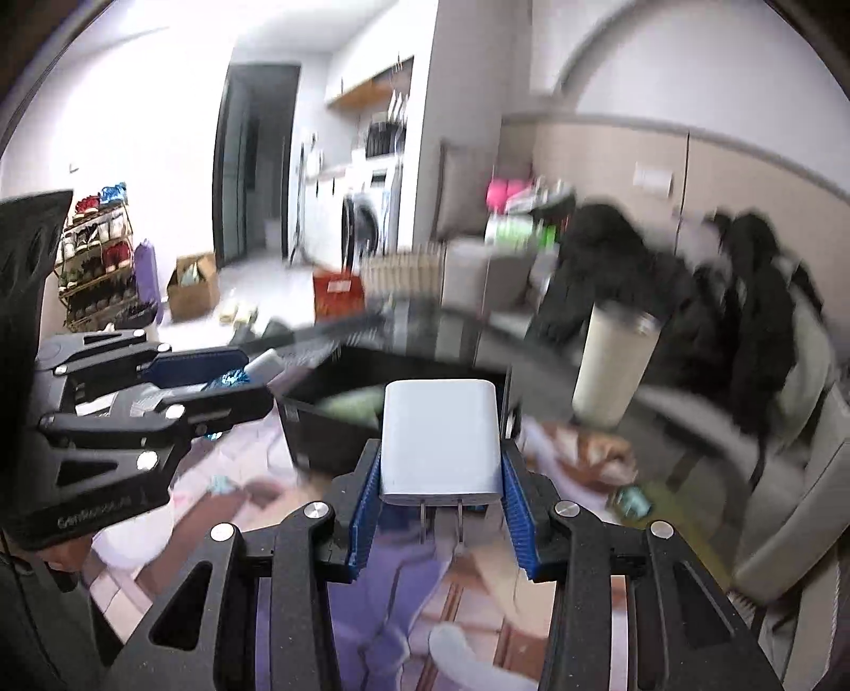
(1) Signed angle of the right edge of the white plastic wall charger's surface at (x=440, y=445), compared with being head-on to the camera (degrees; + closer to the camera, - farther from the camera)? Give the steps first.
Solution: Normal (right, down, forward): (-0.09, -0.60, -0.79)
Result: 3
